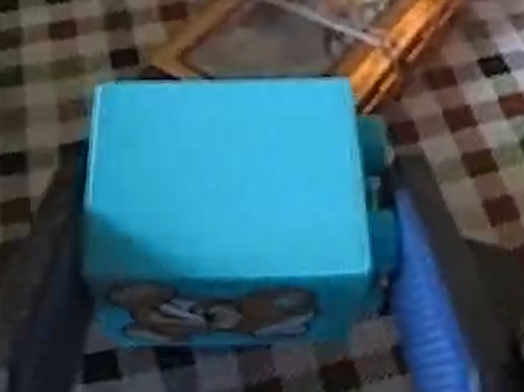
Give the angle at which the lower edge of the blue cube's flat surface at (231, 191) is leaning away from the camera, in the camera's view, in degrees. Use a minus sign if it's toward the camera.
-26
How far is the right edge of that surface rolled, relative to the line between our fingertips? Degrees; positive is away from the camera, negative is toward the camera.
-1
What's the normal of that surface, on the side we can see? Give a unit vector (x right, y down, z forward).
[0.02, -0.43, -0.90]
